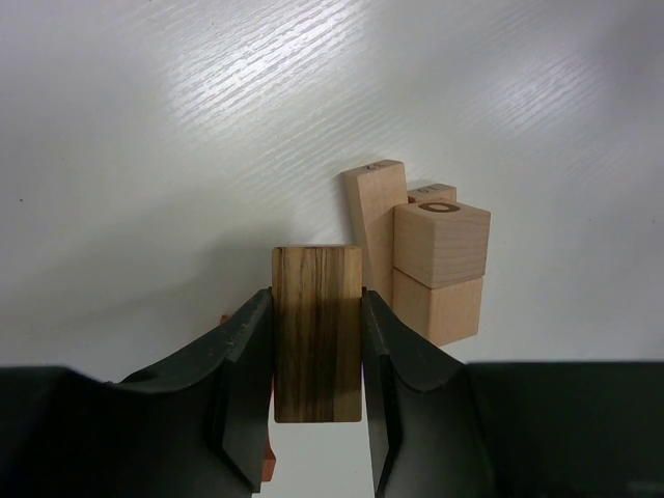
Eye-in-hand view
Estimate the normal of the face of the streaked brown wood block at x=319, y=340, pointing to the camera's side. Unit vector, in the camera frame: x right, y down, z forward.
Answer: (0.09, 0.12, -0.99)
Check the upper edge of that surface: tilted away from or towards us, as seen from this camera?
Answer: Towards us.
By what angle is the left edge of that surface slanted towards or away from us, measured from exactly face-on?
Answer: Towards us by 3 degrees.
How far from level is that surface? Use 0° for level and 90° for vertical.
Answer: 22 degrees.
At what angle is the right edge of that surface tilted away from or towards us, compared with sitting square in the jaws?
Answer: Away from us by 5 degrees.
